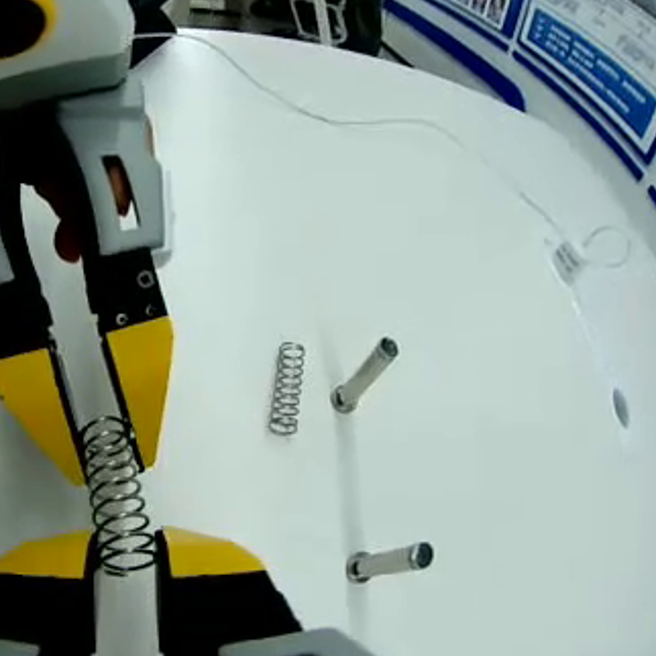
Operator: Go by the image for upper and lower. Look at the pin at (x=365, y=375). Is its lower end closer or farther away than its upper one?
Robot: farther away
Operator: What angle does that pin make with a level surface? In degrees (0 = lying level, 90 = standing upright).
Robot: 89°
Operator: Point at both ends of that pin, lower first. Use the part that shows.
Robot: (x=335, y=408) and (x=395, y=341)
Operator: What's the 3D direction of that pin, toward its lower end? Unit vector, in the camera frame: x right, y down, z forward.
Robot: [-0.35, 0.55, 0.76]
